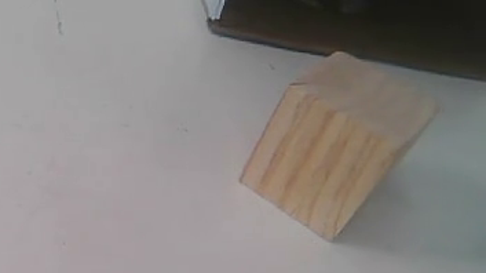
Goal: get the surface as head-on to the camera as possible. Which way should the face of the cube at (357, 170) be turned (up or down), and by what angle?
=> turn it up by 11 degrees
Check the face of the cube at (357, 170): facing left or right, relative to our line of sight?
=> left
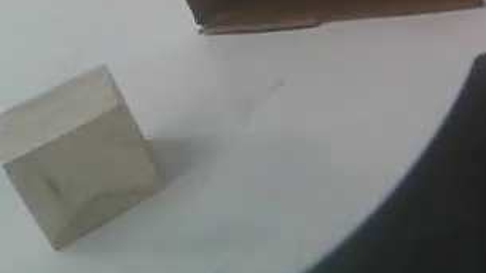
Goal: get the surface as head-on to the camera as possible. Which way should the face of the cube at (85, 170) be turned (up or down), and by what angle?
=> turn it up by 18 degrees
